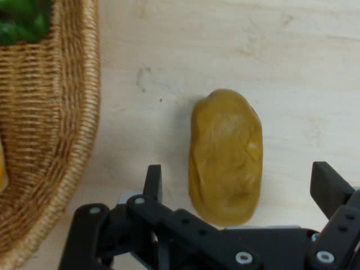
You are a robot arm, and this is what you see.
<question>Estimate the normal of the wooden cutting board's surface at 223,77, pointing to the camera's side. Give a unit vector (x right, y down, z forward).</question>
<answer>(-0.03, -0.20, -0.98)</answer>
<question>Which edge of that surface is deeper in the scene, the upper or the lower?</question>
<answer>Upper.</answer>
